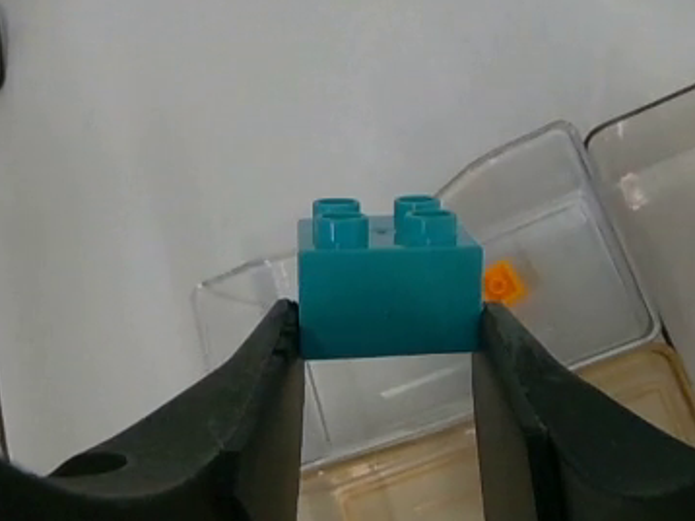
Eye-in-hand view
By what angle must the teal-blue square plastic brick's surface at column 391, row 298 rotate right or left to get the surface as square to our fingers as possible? turn it left by 7 degrees
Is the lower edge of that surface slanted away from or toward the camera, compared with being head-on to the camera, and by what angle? away by 12 degrees
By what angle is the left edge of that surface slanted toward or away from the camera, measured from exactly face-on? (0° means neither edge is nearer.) toward by 4 degrees
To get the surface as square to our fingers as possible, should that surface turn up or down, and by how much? turn it down by 44 degrees
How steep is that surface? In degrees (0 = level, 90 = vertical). 32 degrees
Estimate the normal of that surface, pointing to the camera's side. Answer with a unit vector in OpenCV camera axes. x=0.02, y=0.15, z=-0.99
